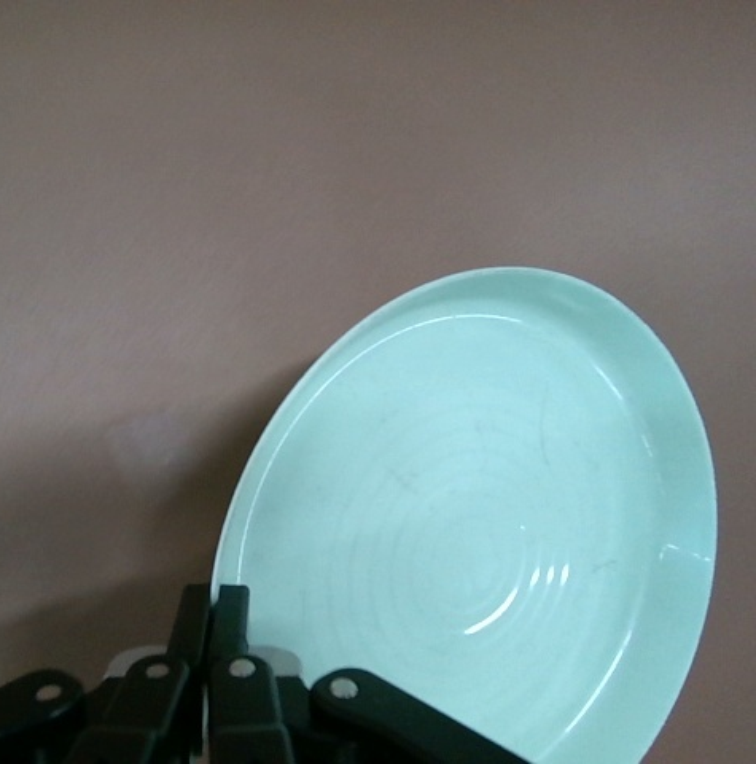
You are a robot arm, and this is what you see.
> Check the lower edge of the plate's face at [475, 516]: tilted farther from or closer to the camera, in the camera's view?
Farther from the camera.
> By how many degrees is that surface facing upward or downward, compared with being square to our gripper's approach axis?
1° downward.
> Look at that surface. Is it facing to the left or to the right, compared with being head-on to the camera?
To the right.
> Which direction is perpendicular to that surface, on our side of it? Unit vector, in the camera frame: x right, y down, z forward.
(0.51, 0.09, -0.85)
